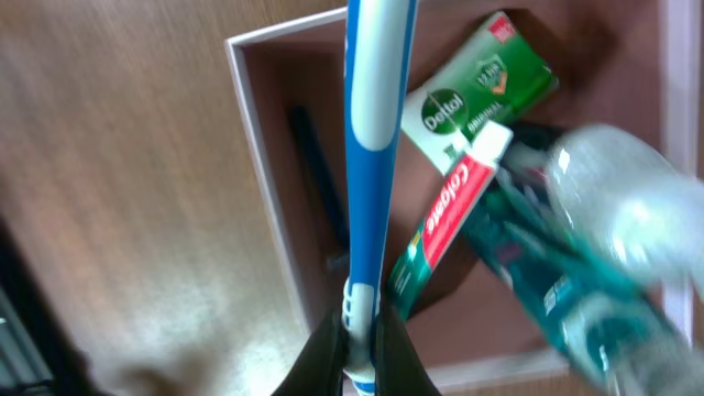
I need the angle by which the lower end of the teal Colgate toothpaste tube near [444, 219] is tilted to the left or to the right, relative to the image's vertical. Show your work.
Ends: lower [390, 309]; upper [500, 125]
Result: left by 31 degrees

